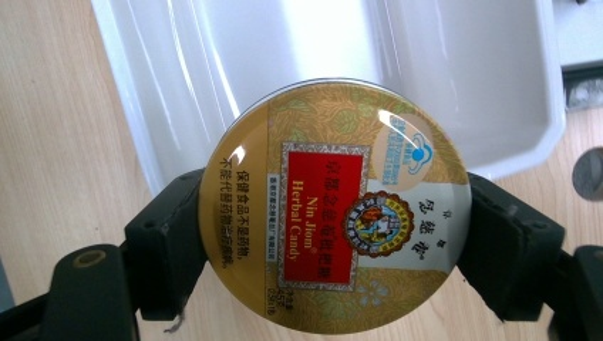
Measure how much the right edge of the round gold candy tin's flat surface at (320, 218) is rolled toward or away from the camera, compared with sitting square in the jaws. 0 degrees
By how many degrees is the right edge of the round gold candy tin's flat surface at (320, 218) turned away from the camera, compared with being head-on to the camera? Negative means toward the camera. 4
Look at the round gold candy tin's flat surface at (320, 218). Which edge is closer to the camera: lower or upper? upper
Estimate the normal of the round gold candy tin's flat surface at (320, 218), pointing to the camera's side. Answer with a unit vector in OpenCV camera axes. (0.00, 0.23, -0.97)
